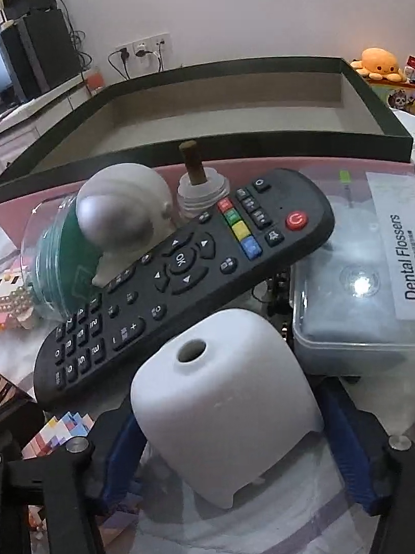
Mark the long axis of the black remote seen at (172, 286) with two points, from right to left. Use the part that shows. (321, 190) and (30, 391)
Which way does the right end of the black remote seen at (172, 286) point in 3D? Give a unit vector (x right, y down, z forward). x=0.82, y=-0.54, z=-0.19
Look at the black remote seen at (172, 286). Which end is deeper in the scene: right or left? Left
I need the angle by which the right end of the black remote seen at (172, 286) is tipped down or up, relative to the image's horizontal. 35 degrees up
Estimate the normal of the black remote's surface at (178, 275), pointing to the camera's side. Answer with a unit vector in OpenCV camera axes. x=-0.51, y=-0.53, z=-0.68
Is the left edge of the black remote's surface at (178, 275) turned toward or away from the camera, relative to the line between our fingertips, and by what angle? 26 degrees away
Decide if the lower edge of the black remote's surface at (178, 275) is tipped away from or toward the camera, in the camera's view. Toward
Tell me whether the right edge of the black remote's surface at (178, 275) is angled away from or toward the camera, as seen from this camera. Toward
